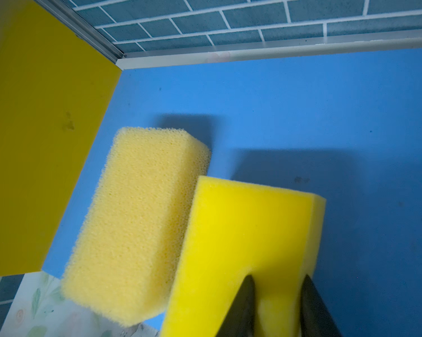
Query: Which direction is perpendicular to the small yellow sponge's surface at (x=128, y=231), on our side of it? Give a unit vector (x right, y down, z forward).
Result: (-0.54, -0.29, -0.79)
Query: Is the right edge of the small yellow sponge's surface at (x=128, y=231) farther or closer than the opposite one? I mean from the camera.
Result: Closer
